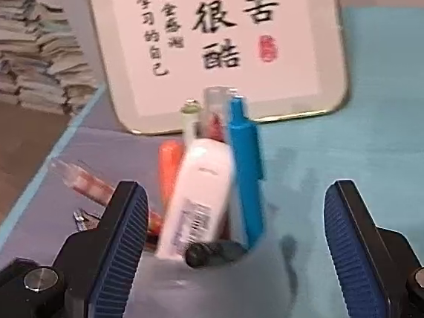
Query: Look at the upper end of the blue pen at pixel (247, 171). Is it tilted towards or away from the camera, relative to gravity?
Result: away
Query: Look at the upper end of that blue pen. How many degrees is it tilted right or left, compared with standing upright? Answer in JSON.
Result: {"direction": "right", "degrees": 10}
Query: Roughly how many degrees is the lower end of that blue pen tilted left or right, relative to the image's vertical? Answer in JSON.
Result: {"direction": "right", "degrees": 7}
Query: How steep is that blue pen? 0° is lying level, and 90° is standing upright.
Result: 64 degrees
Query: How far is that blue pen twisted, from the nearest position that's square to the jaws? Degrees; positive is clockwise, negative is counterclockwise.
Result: -7
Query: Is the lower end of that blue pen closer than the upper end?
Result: no
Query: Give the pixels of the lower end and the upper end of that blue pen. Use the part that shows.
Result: (256, 247) and (238, 95)
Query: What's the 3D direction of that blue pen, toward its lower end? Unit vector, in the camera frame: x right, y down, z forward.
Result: x=0.14, y=0.90, z=0.41
